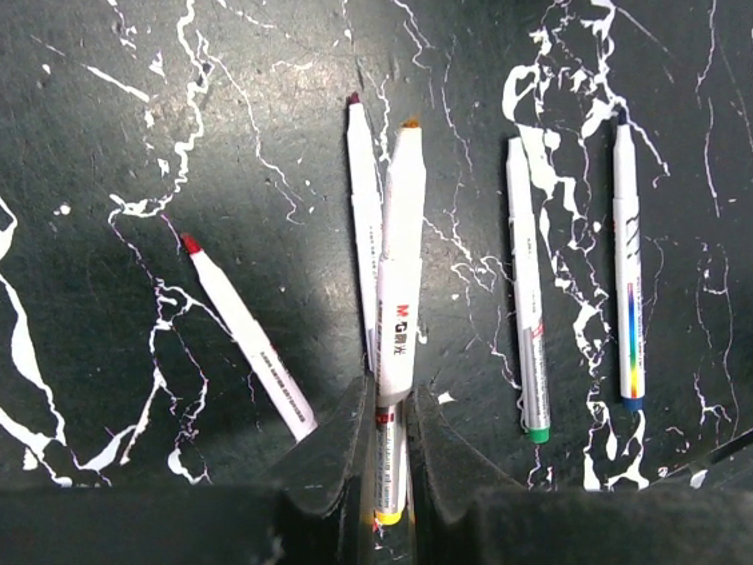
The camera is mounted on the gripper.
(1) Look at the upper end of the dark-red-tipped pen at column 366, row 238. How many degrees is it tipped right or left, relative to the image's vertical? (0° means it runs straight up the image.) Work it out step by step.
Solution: Ends: upper column 358, row 93; lower column 374, row 371
Result: 3° left.
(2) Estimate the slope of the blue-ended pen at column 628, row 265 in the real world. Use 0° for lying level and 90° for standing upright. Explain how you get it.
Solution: Ends: upper column 621, row 116; lower column 634, row 408
Axis, lower to upper (right, down, forward): x=-0.17, y=-0.97, z=-0.20
Up: x=0.30, y=0.16, z=-0.94
Result: 2°.
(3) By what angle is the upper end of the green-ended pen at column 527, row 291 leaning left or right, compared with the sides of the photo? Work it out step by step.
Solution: Ends: upper column 515, row 137; lower column 538, row 442
Result: 4° left.
